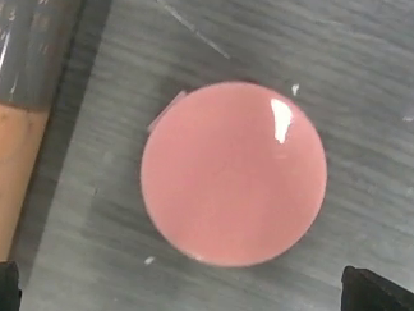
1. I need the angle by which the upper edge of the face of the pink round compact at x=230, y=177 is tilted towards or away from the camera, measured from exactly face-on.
towards by 9 degrees
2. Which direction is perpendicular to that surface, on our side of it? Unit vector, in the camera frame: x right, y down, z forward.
[-0.01, 0.12, -0.99]
